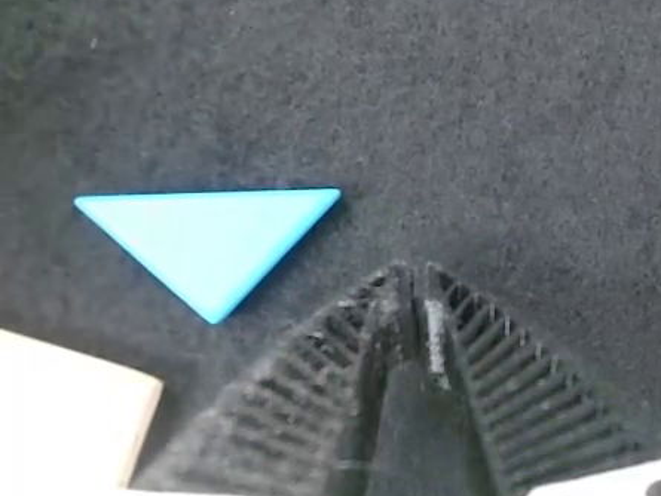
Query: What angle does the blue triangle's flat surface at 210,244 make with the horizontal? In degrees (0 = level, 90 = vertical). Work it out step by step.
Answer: Normal (right, down, forward): [-0.06, 0.00, -1.00]
Up: [-0.07, 0.00, -1.00]
Result: 1°.
